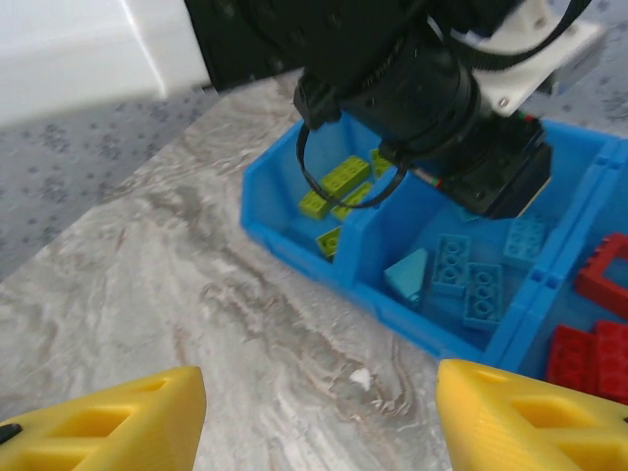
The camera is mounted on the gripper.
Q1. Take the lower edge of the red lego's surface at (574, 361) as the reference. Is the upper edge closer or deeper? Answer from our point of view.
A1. deeper

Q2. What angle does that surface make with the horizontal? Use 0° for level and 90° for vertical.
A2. 7°

